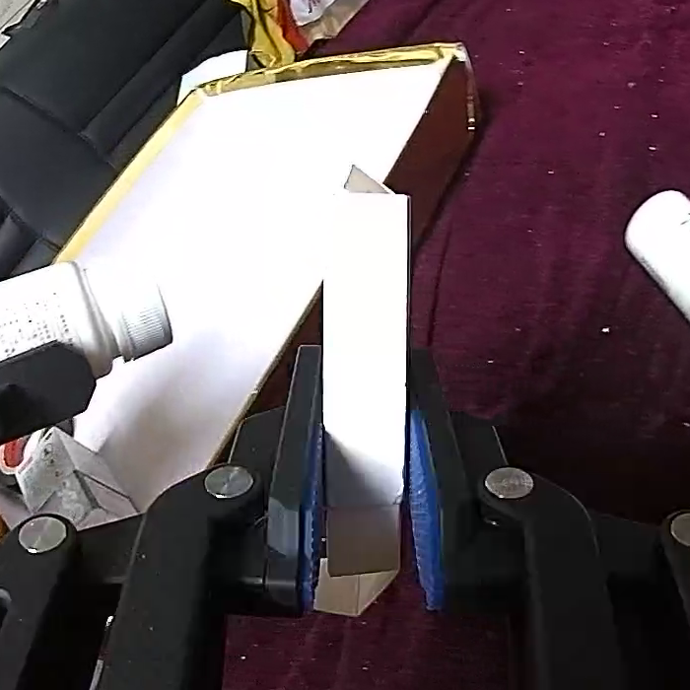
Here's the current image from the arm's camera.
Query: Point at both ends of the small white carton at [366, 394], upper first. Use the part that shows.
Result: [370, 170] and [361, 616]
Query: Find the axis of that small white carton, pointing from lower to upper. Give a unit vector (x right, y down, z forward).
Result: (0.02, -0.99, -0.16)
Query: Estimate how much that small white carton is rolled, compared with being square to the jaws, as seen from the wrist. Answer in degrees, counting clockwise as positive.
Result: 1
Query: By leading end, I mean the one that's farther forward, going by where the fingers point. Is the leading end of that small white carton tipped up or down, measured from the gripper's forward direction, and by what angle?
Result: Up by 71°.
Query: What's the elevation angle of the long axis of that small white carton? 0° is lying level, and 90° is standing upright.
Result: 36°.
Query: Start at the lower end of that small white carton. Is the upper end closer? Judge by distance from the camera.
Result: Yes.
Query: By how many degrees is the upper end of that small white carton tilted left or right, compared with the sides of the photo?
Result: Right by 1°.
